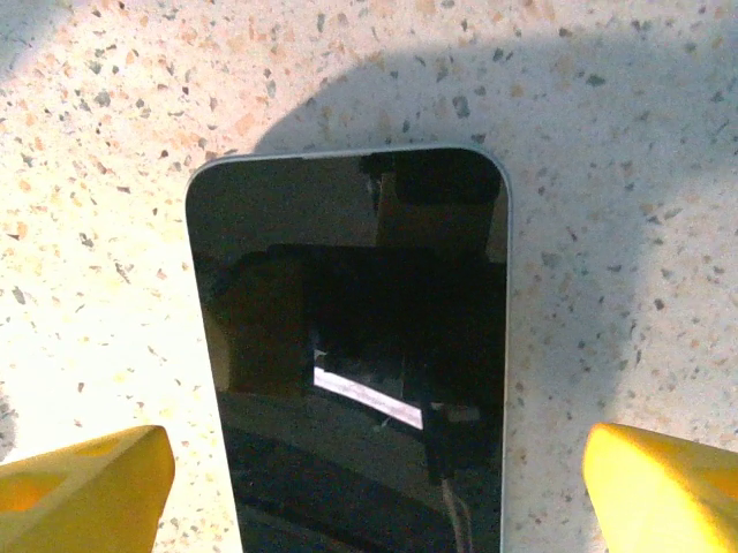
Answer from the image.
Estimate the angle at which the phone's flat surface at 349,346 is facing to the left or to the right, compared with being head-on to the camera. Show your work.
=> Normal (right, down, forward): (-0.13, 0.26, -0.96)
Result: Left by 10 deg.
